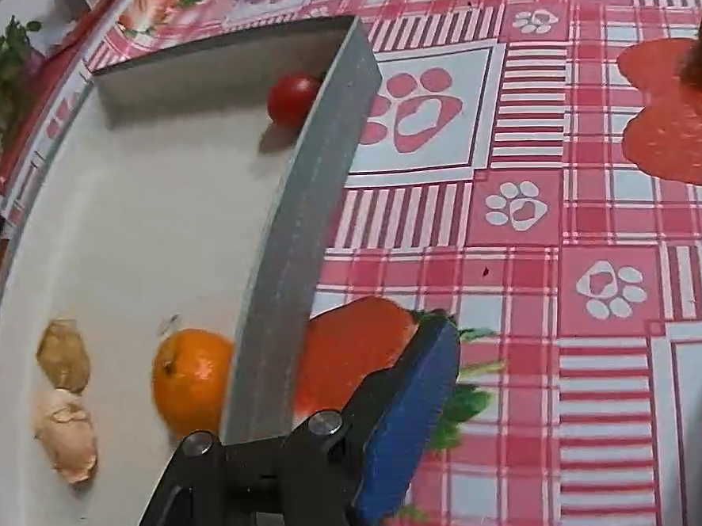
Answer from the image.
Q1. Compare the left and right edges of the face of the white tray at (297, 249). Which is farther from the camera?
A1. The right edge

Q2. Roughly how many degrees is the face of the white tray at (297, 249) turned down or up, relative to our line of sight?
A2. Down by 8°

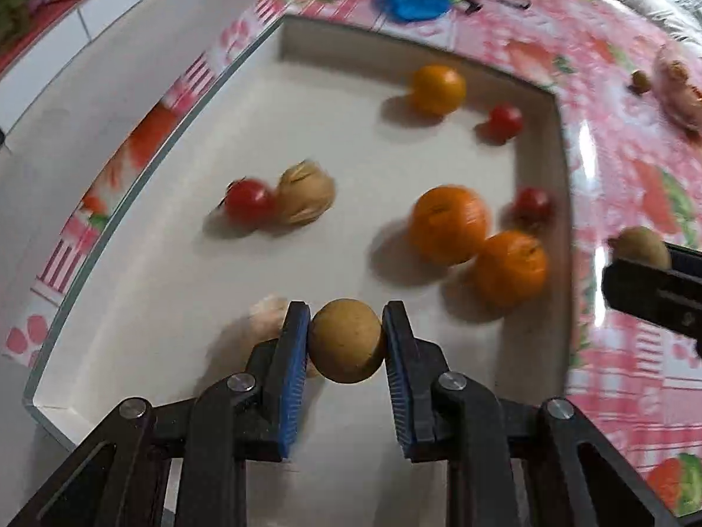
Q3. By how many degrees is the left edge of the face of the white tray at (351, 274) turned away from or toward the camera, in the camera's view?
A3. Toward the camera by 5°

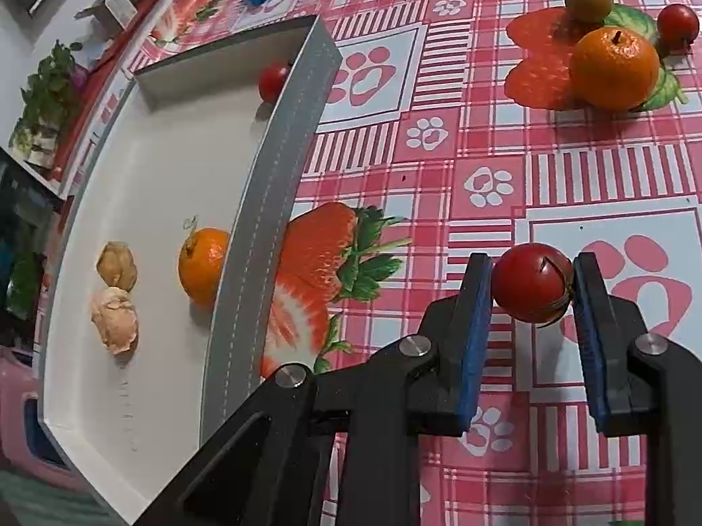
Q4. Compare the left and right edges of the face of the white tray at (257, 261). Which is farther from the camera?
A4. The right edge

